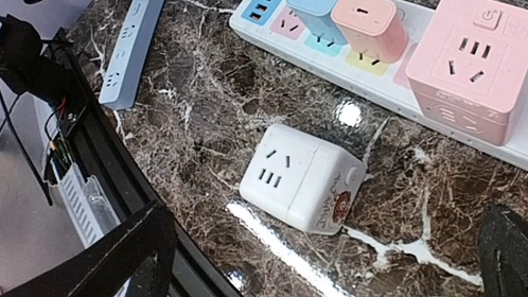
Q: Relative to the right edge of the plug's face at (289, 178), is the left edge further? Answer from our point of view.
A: yep
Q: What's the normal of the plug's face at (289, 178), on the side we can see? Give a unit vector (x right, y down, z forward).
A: [-0.52, -0.28, -0.81]
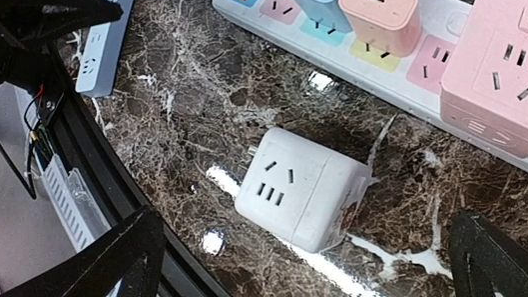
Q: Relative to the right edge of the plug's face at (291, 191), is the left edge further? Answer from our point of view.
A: yep
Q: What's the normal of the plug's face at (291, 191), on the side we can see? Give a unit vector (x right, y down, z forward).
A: [-0.47, -0.16, -0.87]
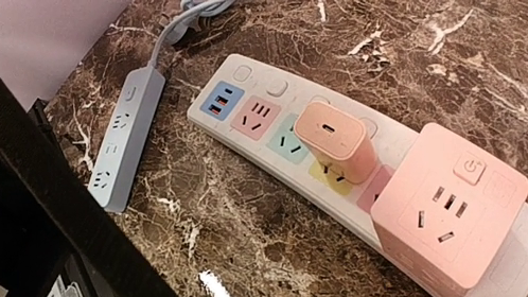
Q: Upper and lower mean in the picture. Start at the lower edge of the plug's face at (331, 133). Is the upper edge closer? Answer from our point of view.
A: nope
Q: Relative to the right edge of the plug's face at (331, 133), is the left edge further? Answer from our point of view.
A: yep
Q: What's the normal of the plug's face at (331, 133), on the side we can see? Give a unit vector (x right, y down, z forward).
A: [-0.44, -0.36, -0.82]
